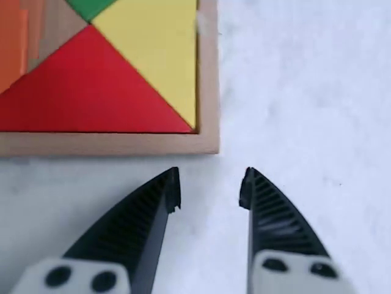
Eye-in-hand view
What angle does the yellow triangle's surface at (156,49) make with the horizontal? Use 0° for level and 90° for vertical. 1 deg
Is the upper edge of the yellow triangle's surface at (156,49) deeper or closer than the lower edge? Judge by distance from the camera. deeper
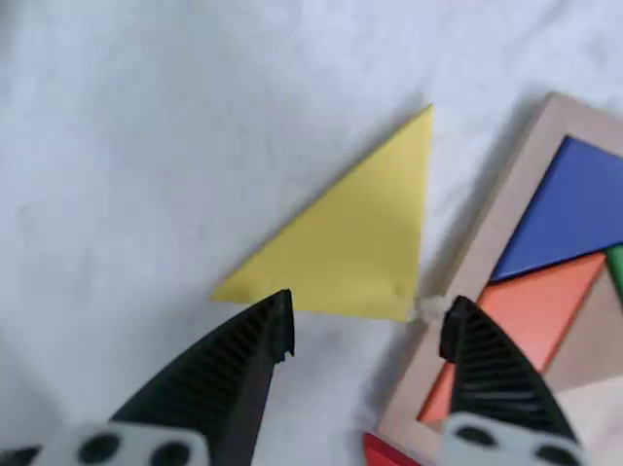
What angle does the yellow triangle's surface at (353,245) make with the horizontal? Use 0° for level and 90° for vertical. 3 deg
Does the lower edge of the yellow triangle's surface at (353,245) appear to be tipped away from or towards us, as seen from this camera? away
